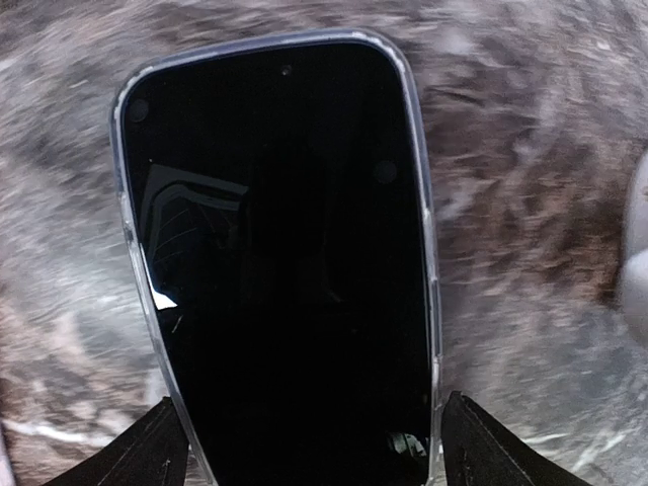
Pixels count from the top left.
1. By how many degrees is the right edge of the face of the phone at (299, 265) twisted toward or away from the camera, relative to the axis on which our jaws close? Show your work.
Normal (right, down, forward): (0.11, 0.14, -0.98)
Line between the fingertips: (1.00, -0.01, 0.02)
Result: Away from the camera by 5°.
